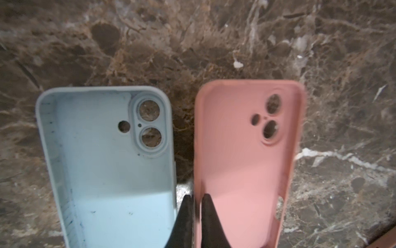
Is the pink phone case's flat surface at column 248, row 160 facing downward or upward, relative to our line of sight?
down
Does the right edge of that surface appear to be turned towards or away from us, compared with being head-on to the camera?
away
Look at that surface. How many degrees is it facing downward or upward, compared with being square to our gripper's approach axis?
15° up
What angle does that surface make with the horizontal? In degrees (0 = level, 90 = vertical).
3°
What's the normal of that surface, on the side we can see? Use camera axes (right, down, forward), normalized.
x=0.22, y=0.20, z=-0.96
